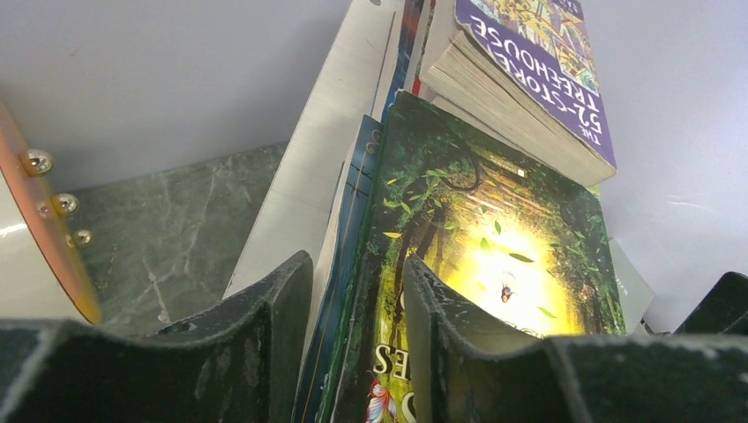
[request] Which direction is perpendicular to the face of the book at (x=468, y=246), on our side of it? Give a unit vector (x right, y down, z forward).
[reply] (0.46, -0.44, -0.77)
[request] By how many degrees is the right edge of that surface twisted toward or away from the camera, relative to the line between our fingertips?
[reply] away by 27 deg
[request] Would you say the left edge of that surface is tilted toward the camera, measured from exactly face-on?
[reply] yes
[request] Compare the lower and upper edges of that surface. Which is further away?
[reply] upper
